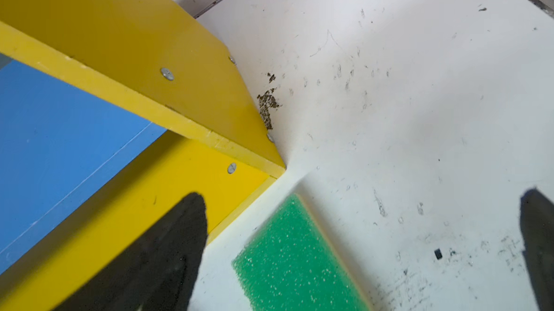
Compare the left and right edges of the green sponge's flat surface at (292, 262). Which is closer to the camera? Right.
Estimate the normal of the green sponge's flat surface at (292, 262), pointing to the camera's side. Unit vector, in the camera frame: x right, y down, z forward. x=-0.55, y=-0.25, z=-0.80
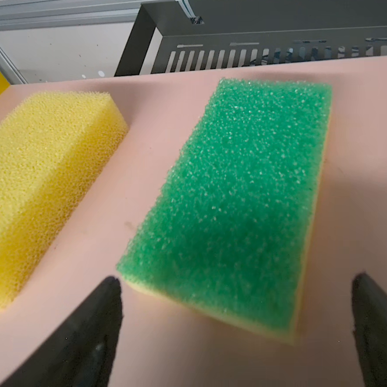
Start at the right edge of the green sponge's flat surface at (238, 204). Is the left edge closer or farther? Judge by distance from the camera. Farther.
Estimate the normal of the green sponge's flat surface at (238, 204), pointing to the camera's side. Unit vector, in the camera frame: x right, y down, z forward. x=-0.30, y=-0.55, z=-0.78
